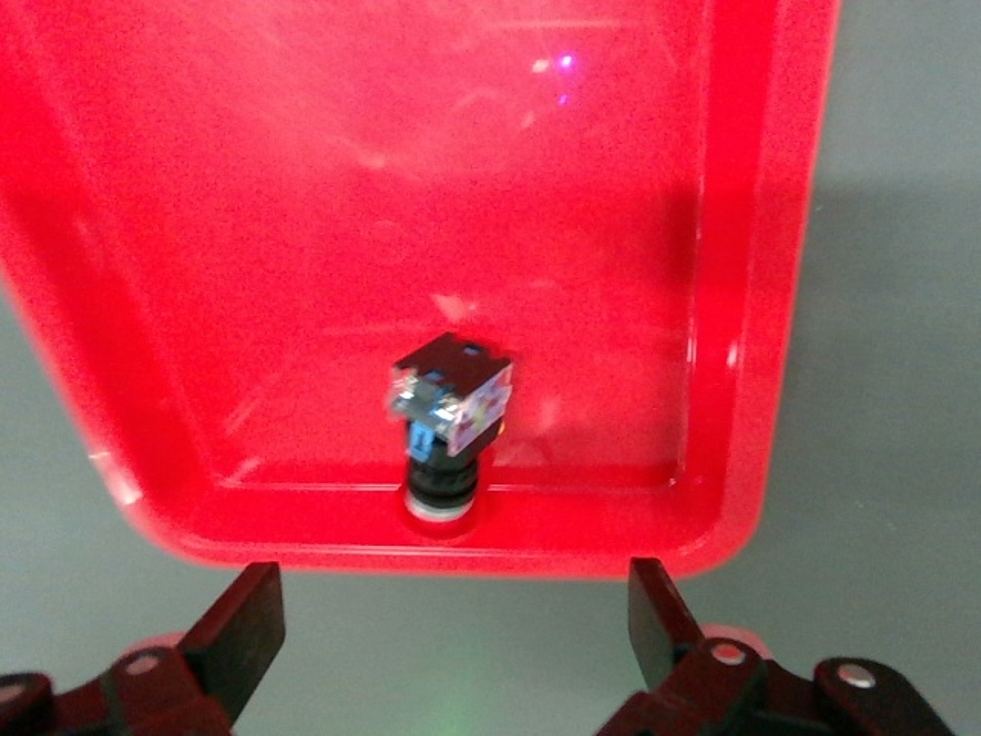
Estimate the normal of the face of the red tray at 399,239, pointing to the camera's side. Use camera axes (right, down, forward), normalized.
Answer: x=-0.13, y=0.47, z=-0.87
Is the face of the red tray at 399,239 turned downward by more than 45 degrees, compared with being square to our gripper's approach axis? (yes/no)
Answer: no
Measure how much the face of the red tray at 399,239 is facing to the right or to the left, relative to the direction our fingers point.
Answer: 8 degrees to the left
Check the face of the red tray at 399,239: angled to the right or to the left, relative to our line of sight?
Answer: to the left
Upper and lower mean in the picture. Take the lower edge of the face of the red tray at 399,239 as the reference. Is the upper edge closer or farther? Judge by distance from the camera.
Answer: closer
